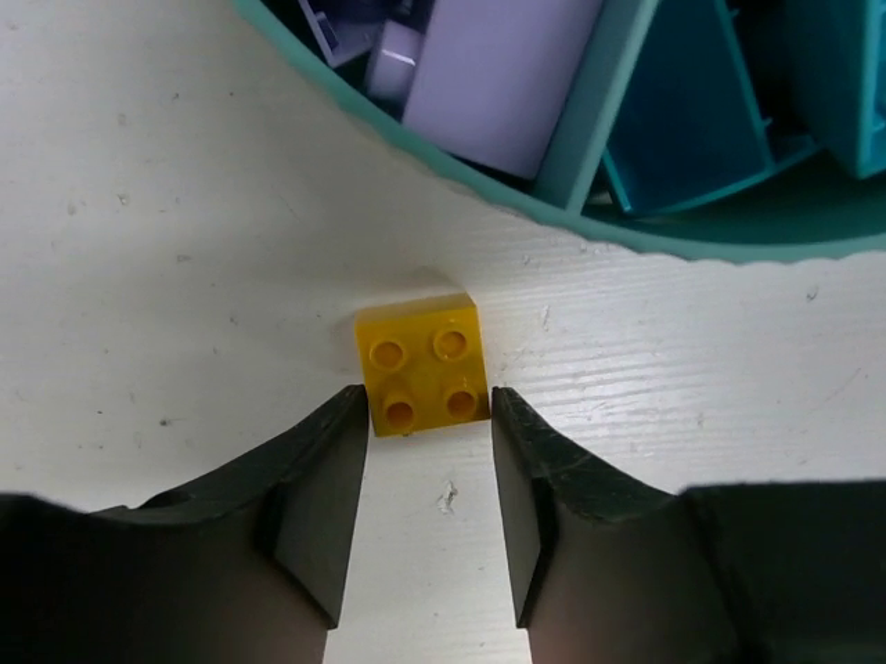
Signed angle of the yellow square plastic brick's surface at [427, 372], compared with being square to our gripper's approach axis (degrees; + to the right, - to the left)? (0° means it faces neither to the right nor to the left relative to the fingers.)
0
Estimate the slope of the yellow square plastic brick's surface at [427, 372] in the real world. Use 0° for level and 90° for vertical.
6°.
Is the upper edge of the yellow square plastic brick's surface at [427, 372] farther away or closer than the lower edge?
Closer.
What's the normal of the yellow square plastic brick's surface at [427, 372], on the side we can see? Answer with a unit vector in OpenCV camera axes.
[0.00, 0.20, -0.98]
